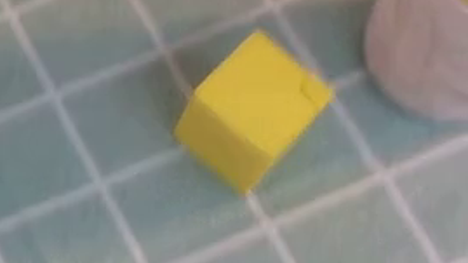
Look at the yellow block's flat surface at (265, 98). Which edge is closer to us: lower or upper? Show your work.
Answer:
Normal (right, down, forward): [0.23, -0.38, -0.89]
Result: lower
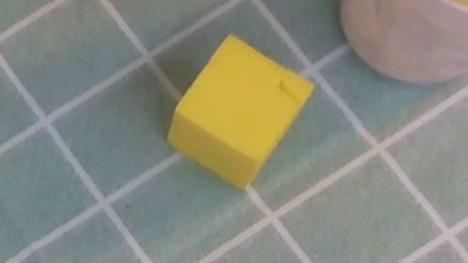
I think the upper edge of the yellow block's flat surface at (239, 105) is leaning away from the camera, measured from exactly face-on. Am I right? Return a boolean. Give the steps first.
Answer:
Normal (right, down, forward): [0.12, -0.31, -0.94]
Result: true
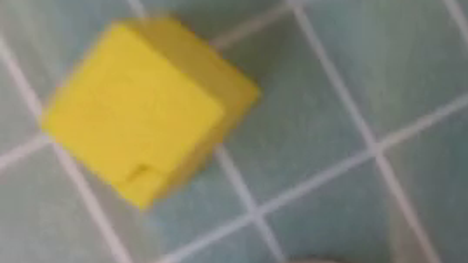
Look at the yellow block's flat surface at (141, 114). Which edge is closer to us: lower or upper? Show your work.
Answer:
Normal (right, down, forward): [-0.26, 0.26, -0.93]
Result: upper
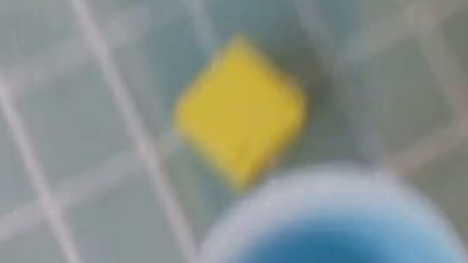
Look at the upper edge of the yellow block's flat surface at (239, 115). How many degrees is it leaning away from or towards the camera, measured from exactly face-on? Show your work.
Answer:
Normal (right, down, forward): [-0.02, -0.06, -1.00]
Result: away by 5°
